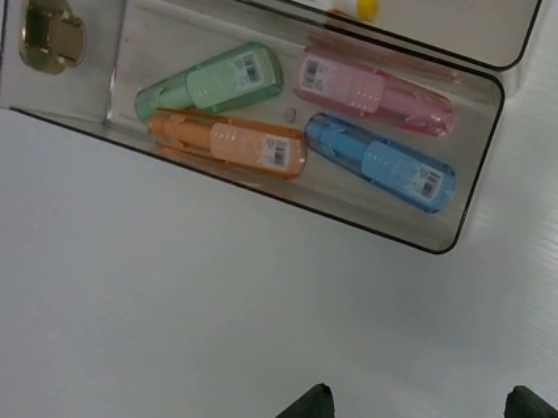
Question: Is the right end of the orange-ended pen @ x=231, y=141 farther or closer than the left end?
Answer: Closer

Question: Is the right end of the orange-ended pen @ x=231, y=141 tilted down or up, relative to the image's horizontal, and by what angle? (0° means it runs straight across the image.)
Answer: 11° down

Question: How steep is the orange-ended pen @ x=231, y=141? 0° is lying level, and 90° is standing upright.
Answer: 2°

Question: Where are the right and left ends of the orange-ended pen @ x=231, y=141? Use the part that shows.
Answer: x=305, y=156 and x=148, y=125

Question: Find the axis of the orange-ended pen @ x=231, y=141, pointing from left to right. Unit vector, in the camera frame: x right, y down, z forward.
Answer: [0.92, 0.17, -0.36]

